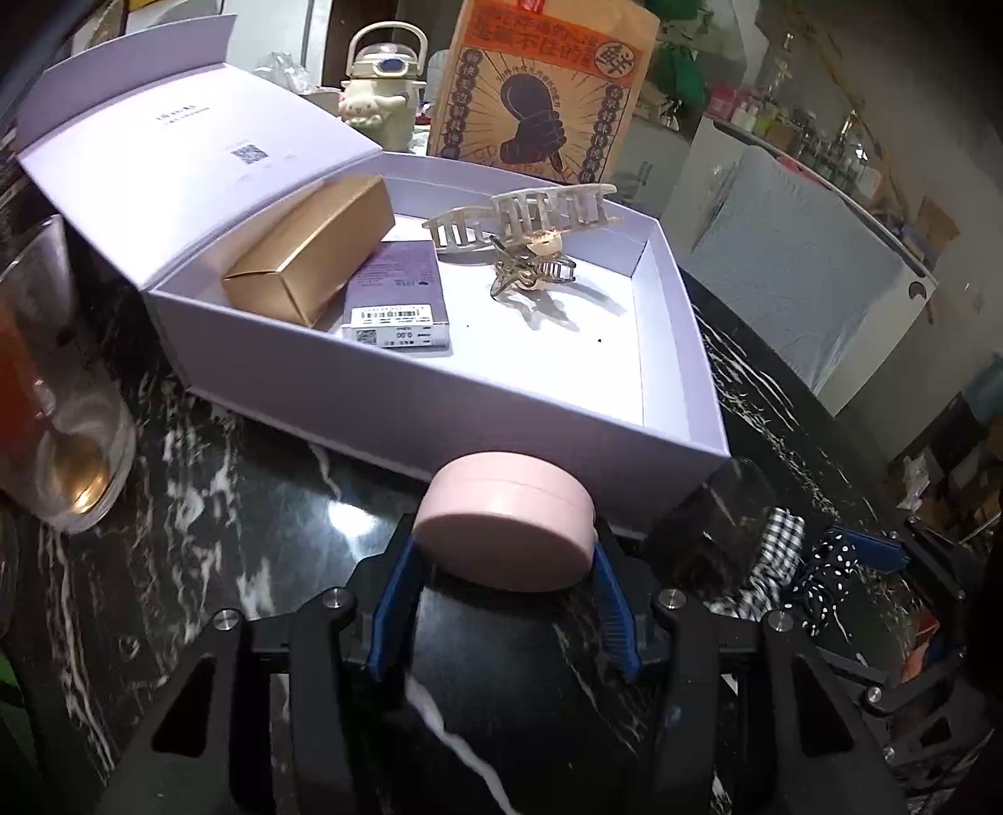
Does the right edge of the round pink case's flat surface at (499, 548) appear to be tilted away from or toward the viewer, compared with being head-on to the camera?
Toward

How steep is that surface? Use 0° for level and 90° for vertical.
85°

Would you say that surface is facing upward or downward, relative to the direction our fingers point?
Down

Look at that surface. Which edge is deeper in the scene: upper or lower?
Lower

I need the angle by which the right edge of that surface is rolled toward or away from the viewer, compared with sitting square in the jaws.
11° toward

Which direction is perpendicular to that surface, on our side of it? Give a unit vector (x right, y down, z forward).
x=-0.18, y=0.68, z=-0.71

